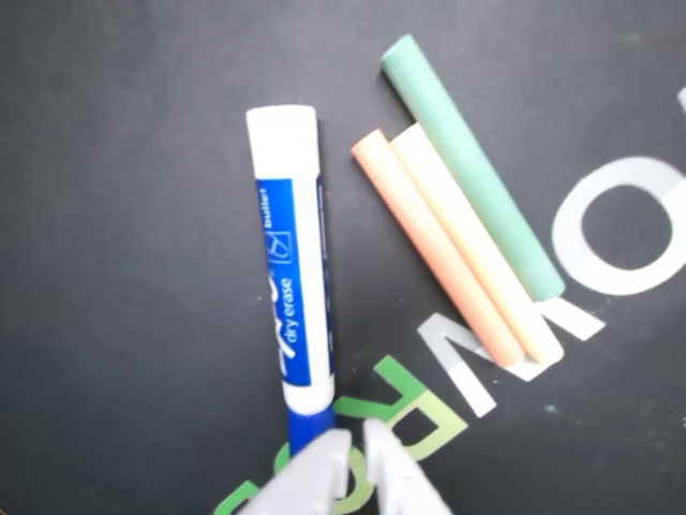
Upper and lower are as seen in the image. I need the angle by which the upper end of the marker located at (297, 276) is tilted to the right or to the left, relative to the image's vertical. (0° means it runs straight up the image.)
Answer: Left by 6 degrees
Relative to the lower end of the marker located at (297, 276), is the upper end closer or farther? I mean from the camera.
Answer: Closer
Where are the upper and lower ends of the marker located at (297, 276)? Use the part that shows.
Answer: (277, 105) and (316, 451)
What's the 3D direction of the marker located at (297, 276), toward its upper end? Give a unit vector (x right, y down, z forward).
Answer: x=-0.07, y=-0.96, z=-0.29
